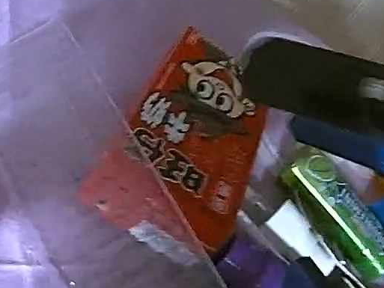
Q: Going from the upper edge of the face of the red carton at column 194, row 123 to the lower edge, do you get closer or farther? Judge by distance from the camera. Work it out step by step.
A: Normal (right, down, forward): [0.40, -0.46, -0.79]
Result: Closer.
